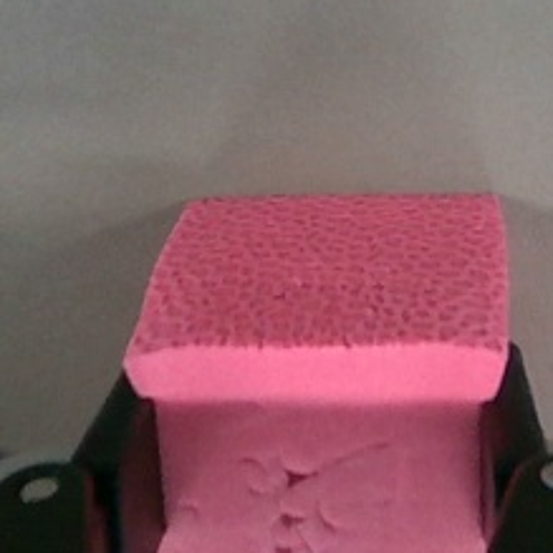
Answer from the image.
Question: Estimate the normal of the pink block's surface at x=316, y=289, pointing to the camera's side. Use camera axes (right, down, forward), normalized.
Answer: x=-0.05, y=-0.89, z=-0.45

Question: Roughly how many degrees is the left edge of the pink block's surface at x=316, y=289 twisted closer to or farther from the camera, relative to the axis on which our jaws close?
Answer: 0°

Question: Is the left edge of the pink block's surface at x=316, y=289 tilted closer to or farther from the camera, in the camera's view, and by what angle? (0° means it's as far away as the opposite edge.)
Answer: 4° farther

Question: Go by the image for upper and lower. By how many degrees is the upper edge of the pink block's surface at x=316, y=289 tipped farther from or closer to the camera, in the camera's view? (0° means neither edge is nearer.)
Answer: 63° farther

